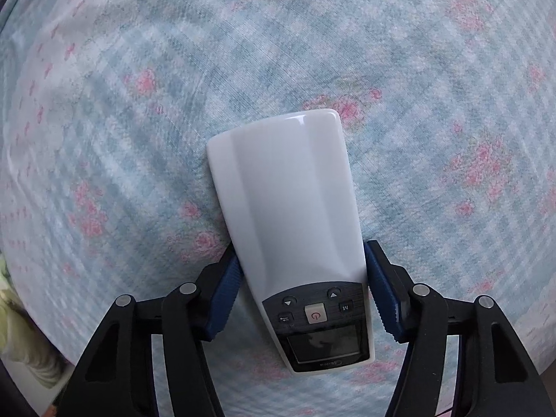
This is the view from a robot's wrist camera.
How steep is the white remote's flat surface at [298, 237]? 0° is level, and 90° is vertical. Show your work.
Normal (right, down, forward): x=-0.11, y=0.25, z=-0.96
Up: x=-0.10, y=0.28, z=-0.95
Result: 2 deg.
